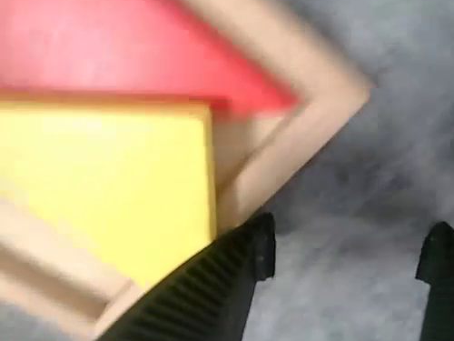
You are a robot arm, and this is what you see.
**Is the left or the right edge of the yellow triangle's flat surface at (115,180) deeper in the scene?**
The left edge

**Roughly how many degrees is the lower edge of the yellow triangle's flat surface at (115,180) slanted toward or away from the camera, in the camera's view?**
Away from the camera by 31 deg

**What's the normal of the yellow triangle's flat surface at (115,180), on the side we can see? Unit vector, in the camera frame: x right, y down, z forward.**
[-0.16, 0.46, -0.87]

